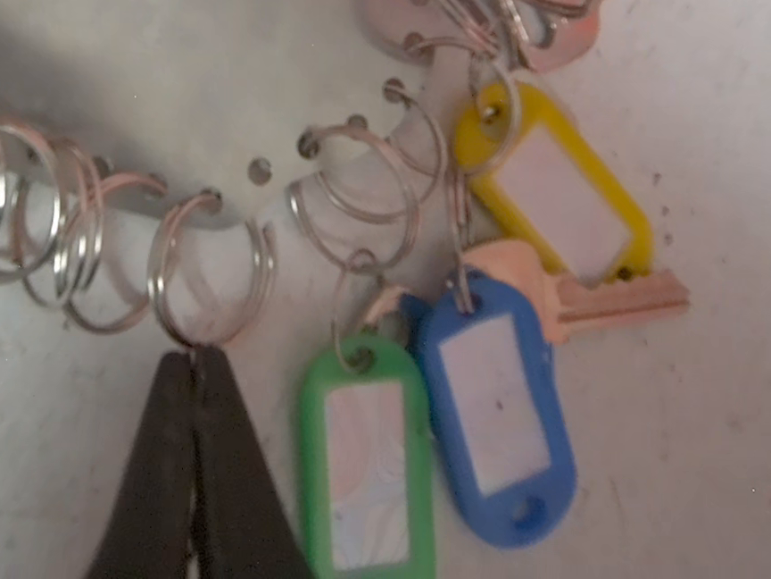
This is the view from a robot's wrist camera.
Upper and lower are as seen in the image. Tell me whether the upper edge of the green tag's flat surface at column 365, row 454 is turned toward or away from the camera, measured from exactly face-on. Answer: toward
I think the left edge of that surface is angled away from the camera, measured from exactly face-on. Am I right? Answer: no
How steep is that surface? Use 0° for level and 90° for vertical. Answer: 4 deg
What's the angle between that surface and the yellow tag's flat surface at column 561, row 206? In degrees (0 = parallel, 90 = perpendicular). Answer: 3 deg
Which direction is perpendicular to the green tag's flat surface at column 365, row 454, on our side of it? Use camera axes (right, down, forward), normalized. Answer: (0.47, 0.31, -0.83)
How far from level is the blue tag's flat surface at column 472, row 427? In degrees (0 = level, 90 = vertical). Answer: 4 deg
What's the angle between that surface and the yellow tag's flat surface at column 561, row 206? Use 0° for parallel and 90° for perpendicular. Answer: 6 deg
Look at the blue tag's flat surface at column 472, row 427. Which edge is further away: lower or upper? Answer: lower
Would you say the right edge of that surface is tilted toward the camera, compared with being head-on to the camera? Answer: no
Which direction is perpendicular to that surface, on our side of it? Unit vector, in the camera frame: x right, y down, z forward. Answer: (0.41, 0.24, -0.88)
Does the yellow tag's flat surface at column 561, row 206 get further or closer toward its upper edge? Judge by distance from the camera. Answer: closer
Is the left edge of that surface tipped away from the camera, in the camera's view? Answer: no
